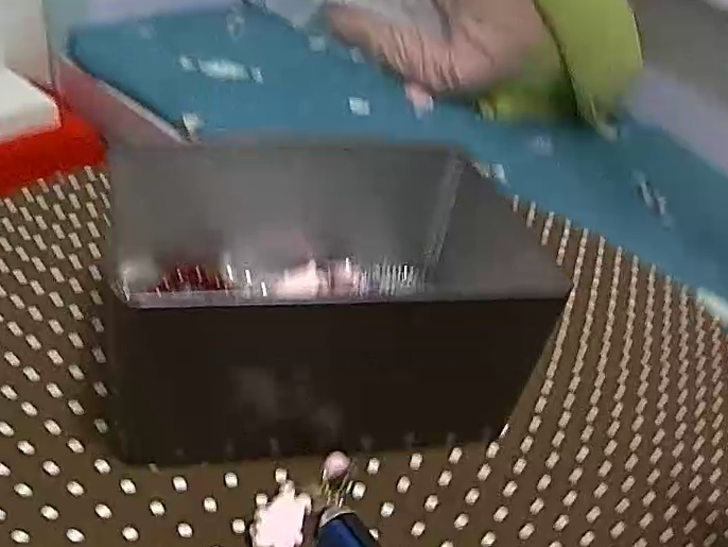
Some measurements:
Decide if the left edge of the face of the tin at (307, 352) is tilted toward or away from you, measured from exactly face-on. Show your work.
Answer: Normal (right, down, forward): [0.31, 0.59, -0.75]
Result: toward
